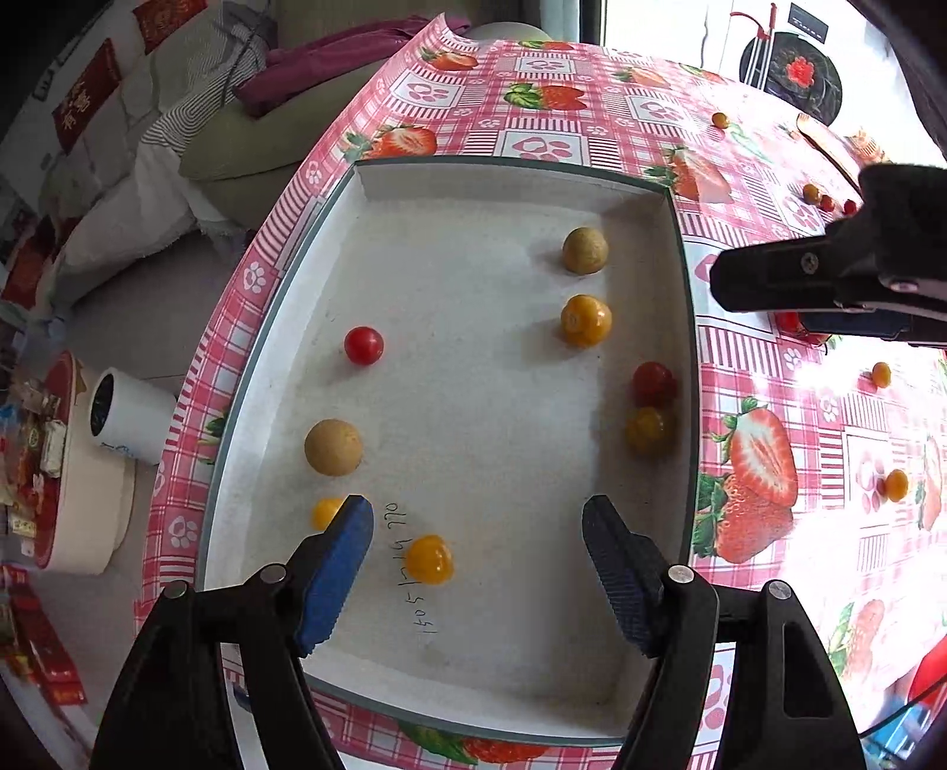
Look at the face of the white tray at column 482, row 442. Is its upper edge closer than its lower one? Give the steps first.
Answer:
Normal (right, down, forward): [-0.10, -0.36, -0.93]
Result: no
